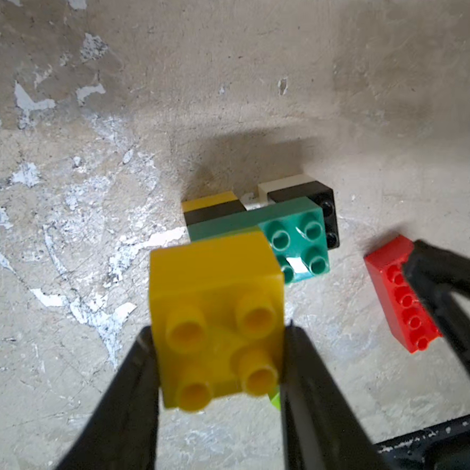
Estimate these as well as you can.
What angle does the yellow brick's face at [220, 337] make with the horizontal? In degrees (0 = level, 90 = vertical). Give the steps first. Normal (right, down, forward): x=0.15, y=0.25, z=-0.96
Up: x=0.22, y=0.34, z=-0.91
Result: 7°.
